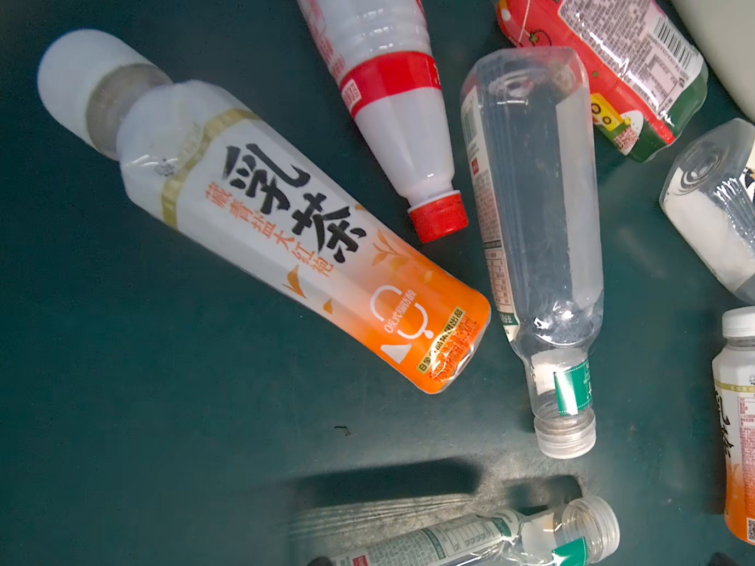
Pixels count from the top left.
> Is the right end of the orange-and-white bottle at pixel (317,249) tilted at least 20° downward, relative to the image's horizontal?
Yes
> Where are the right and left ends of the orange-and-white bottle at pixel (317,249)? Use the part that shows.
(470,357) and (41,57)
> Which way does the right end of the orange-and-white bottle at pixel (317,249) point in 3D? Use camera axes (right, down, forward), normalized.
[0.82, 0.57, -0.06]
